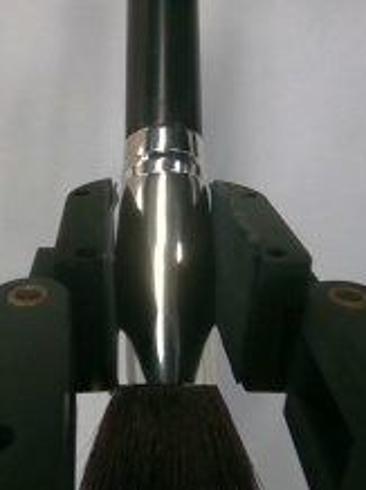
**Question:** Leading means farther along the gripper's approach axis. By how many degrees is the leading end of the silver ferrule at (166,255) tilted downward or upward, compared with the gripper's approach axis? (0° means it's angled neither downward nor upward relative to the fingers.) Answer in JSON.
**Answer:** {"direction": "up", "degrees": 58}

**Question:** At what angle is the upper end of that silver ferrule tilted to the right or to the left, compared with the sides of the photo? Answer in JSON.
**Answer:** {"direction": "right", "degrees": 1}

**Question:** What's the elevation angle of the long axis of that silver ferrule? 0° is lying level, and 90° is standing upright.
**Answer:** 4 degrees

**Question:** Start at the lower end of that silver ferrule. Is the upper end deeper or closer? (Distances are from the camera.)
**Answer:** deeper

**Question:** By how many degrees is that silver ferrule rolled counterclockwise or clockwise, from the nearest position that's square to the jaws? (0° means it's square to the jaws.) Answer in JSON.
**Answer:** {"direction": "CW", "degrees": 2}

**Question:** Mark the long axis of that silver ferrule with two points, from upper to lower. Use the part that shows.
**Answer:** (167,126) and (164,383)

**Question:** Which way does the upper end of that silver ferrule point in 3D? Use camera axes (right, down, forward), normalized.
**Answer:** x=0.00, y=-0.95, z=0.30

